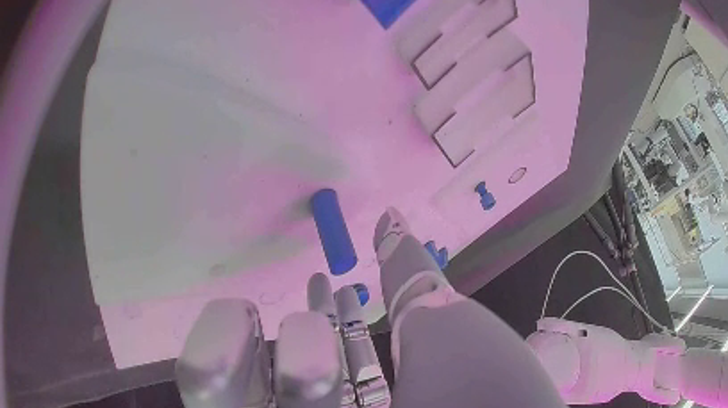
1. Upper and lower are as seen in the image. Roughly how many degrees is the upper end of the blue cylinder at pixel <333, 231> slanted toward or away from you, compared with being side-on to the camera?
35 degrees away
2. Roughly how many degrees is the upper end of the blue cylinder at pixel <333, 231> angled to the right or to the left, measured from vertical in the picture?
18 degrees left
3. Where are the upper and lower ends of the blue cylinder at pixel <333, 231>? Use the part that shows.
<320, 190> and <346, 272>
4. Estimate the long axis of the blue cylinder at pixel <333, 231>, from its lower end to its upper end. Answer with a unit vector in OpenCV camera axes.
(-0.36, -0.73, 0.58)
